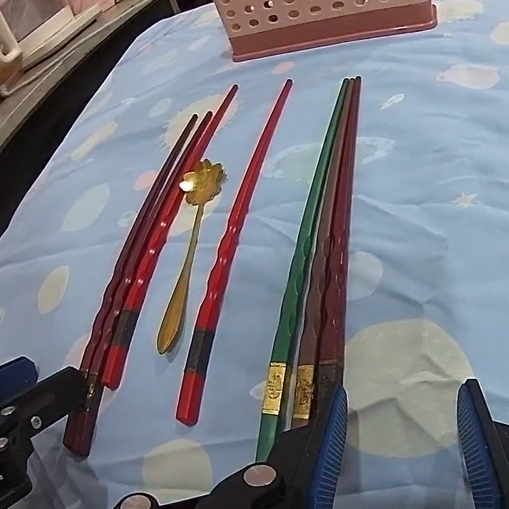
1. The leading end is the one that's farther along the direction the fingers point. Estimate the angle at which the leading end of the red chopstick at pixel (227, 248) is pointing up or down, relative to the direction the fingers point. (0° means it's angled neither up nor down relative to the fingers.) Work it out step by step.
Ends: upper (290, 79); lower (185, 424)
Axis, lower to upper (right, down, forward): x=0.20, y=-0.79, z=0.57
Fingers: x=0.33, y=-0.17, z=0.93
Result: Up by 43 degrees.
